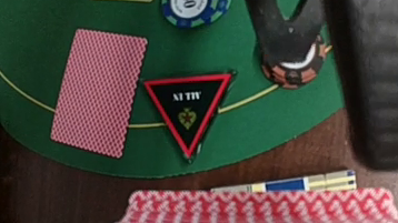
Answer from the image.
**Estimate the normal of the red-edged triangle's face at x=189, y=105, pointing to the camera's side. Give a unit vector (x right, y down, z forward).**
x=-0.23, y=-0.09, z=-0.97

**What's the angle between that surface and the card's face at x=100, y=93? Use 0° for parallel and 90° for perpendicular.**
0°

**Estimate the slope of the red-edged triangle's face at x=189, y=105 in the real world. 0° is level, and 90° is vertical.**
0°

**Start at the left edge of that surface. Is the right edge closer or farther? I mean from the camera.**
closer

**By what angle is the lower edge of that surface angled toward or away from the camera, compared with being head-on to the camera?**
toward the camera by 6°

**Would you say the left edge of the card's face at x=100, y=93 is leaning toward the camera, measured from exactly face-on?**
no

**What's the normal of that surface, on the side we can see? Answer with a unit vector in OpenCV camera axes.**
x=-0.22, y=-0.09, z=-0.97

